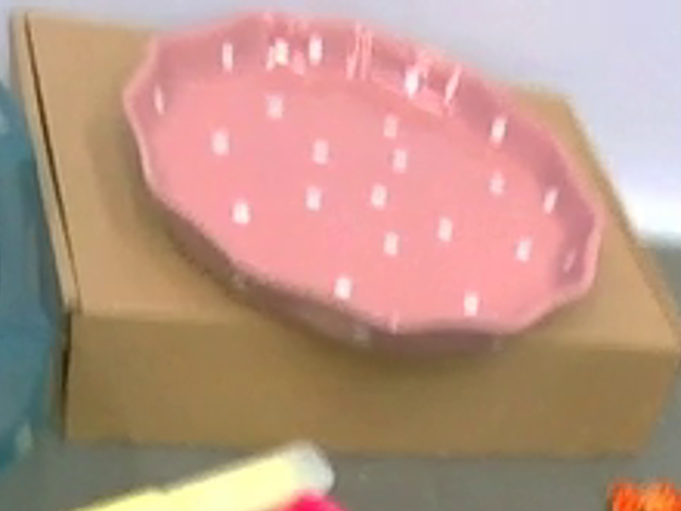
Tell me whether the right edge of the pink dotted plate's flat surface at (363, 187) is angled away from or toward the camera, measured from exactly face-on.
away
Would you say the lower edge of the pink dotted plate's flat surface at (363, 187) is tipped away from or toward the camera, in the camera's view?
toward
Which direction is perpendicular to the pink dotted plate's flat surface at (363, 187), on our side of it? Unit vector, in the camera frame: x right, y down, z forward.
[0.25, -0.78, -0.57]
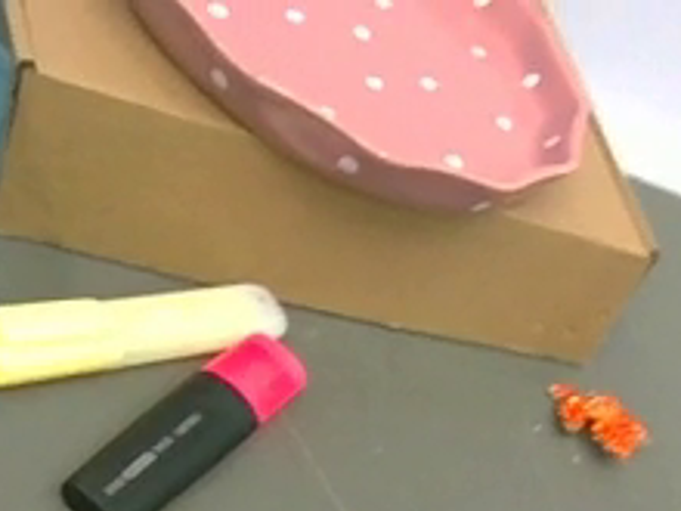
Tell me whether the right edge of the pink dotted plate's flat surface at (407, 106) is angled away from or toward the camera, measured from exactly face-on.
away
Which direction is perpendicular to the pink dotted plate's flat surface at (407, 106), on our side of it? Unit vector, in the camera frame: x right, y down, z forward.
[0.42, -0.73, -0.54]
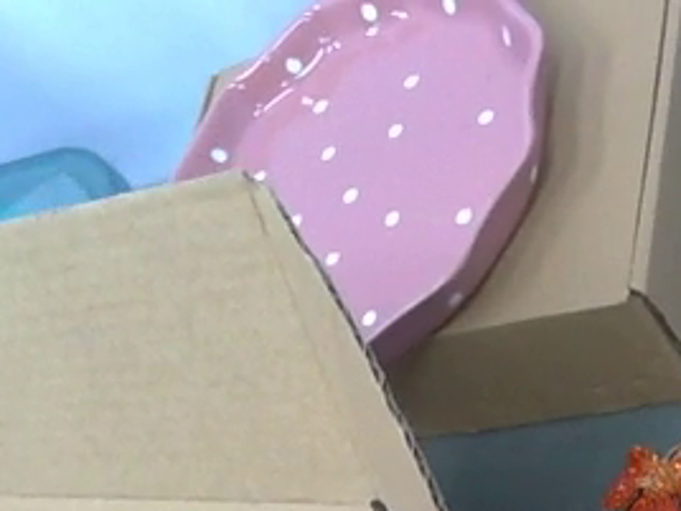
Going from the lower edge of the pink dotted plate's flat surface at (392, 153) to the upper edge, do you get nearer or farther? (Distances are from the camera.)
farther
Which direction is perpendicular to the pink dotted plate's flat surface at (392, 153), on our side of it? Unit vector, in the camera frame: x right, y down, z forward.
[-0.61, -0.54, -0.58]
